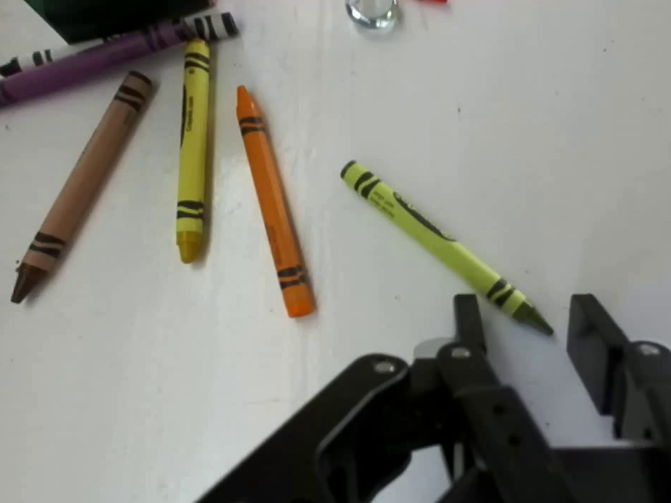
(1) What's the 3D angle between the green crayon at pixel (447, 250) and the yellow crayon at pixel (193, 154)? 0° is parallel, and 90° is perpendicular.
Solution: 45 deg.
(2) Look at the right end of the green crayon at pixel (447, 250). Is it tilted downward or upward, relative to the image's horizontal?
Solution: Down.
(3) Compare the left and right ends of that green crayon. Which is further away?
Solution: Left.
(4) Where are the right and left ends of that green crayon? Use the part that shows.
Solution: (551, 333) and (344, 167)
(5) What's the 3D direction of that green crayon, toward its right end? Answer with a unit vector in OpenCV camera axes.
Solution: x=0.71, y=0.62, z=-0.33
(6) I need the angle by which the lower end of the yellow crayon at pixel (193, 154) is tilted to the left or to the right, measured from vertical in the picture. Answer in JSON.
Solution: {"direction": "left", "degrees": 3}
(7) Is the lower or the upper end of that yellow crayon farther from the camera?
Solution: Upper.
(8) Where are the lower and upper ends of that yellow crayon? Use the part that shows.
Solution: (187, 262) and (199, 39)
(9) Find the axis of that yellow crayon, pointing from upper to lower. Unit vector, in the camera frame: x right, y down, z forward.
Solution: x=0.02, y=0.96, z=-0.29
